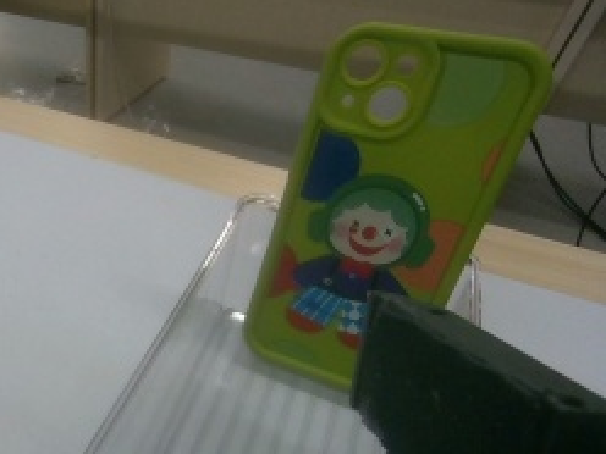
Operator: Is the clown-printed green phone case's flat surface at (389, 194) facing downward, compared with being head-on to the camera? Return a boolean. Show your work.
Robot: Normal (right, down, forward): [-0.09, 0.22, -0.97]
Result: True
